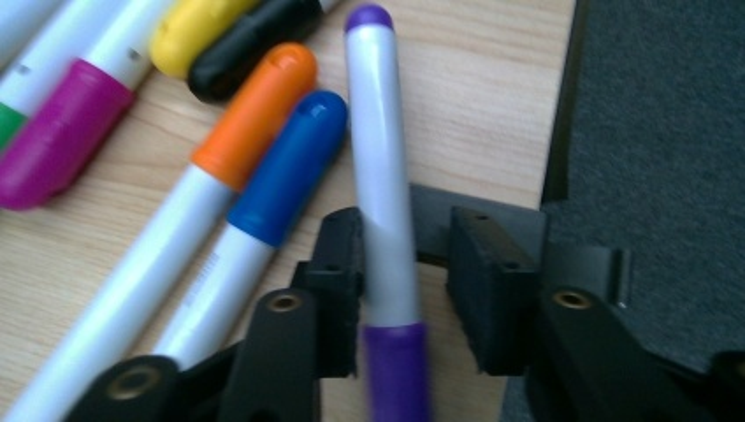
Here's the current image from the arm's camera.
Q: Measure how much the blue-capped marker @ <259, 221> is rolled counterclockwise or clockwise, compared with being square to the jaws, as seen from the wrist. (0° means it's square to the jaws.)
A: CW by 30°
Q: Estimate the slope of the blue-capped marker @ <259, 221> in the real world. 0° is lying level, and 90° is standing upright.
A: 1°
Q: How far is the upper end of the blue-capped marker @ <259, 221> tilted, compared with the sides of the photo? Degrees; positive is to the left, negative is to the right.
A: -30
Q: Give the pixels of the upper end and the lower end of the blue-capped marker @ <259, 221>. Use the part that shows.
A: <333, 92> and <177, 366>
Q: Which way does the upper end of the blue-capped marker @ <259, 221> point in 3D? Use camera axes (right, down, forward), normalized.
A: (0.46, -0.88, 0.15)
